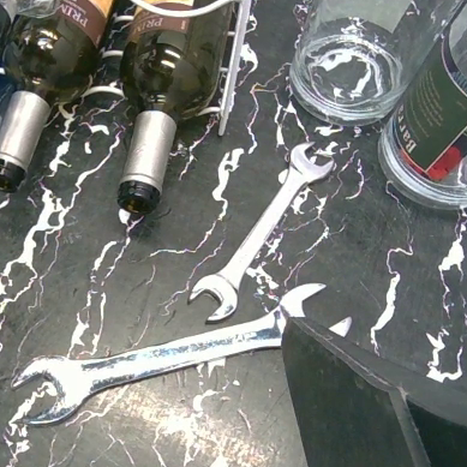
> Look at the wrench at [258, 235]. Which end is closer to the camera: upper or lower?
lower
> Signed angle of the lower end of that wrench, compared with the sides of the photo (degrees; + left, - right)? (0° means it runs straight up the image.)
34
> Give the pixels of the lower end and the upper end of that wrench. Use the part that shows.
[201, 318] and [318, 147]
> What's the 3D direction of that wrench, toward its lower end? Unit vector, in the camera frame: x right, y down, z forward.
(-0.50, 0.72, -0.48)
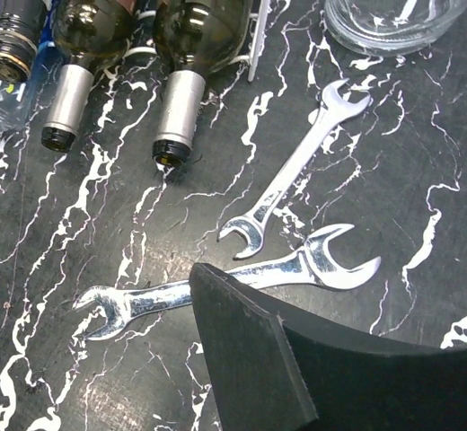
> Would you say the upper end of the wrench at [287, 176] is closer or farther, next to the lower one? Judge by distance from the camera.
farther
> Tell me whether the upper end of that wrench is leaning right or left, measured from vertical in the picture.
right
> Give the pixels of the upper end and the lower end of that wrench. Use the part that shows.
[355, 84] and [228, 254]
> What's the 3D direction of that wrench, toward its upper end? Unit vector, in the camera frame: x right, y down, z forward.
(0.56, -0.78, 0.28)
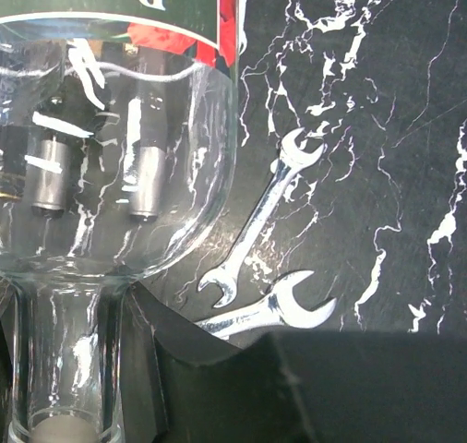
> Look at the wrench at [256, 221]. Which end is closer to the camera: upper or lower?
lower
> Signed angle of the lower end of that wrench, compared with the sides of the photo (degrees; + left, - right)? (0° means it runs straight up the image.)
30
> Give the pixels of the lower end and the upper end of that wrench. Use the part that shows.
[208, 304] and [309, 131]
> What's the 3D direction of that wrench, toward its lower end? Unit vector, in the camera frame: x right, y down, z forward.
(-0.47, 0.87, -0.16)
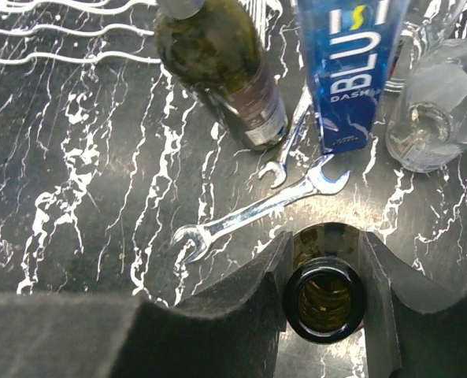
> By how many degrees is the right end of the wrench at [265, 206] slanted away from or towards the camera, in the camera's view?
9° towards
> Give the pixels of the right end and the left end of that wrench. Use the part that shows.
[347, 167] and [174, 249]
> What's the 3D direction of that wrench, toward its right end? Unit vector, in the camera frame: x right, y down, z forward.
(0.88, -0.43, -0.20)
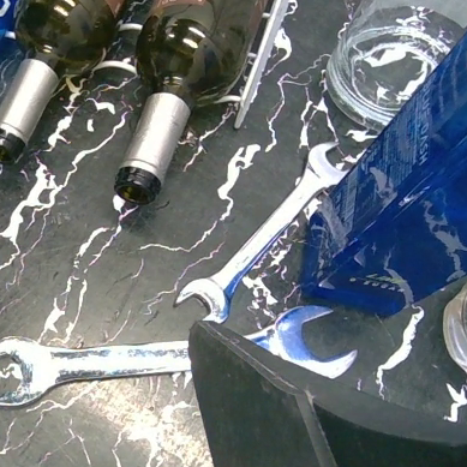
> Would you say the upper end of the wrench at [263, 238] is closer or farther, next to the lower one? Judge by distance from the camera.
farther
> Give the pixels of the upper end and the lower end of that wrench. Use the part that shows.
[342, 149] and [192, 318]
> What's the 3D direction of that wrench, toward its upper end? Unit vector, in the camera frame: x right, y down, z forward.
(0.57, -0.66, 0.49)
